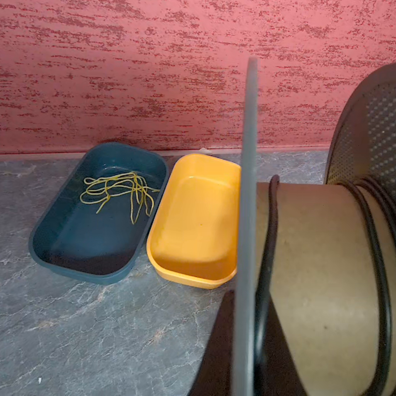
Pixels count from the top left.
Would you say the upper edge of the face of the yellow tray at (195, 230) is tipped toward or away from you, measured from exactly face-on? away from me
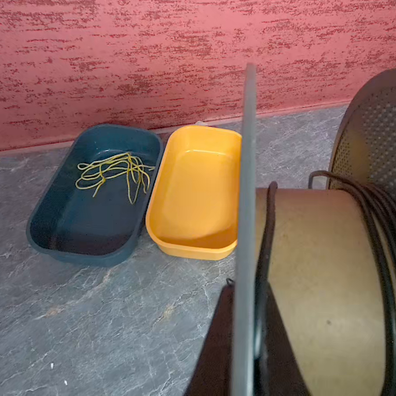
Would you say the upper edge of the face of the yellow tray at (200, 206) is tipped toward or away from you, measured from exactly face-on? away from me
